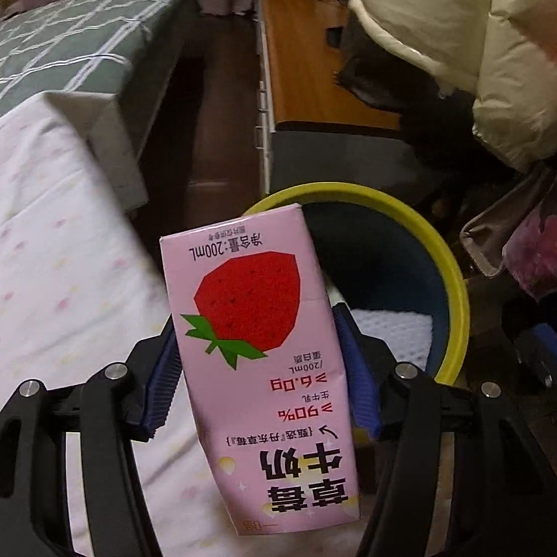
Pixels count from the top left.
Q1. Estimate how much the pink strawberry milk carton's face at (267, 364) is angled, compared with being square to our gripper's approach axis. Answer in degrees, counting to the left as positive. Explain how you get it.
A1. Normal (right, down, forward): (-0.03, -0.14, -0.99)
Fingers: (-0.08, -0.39, 0.92)
Result: 8

